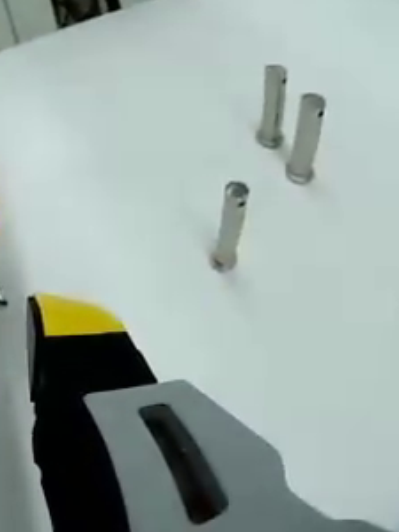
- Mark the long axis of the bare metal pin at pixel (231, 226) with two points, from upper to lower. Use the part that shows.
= (238, 181) and (221, 270)
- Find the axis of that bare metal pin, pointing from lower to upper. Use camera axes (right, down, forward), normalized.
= [0.07, -0.55, -0.83]
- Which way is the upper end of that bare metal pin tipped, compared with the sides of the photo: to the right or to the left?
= right
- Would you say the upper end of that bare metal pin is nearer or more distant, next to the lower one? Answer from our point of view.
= nearer
